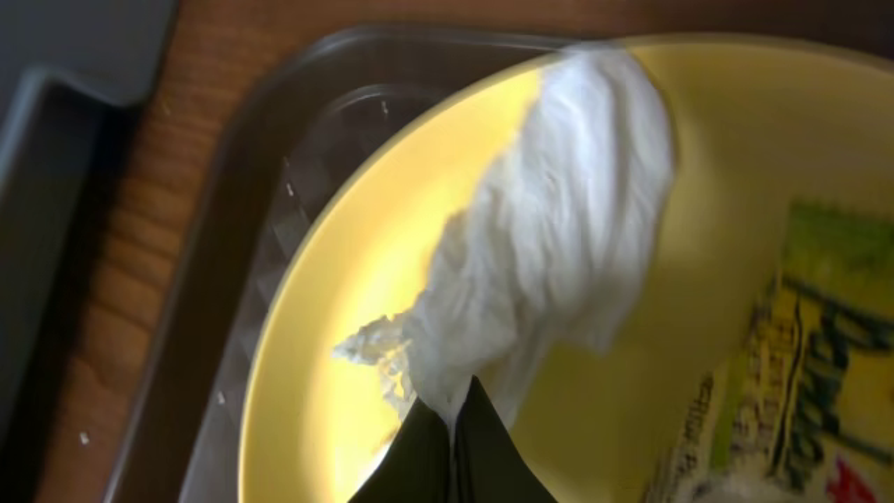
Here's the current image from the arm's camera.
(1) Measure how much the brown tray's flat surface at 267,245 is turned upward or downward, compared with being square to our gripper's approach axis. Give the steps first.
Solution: Normal (right, down, forward): [-0.24, -0.17, -0.96]
Fingers: [0.00, -0.42, 0.91]
Result: Upward by 35°.
